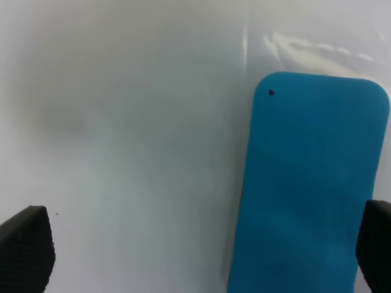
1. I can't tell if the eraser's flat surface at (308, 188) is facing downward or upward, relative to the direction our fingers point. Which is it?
up
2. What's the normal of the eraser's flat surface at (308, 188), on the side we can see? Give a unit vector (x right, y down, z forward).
(-0.30, 0.02, -0.95)
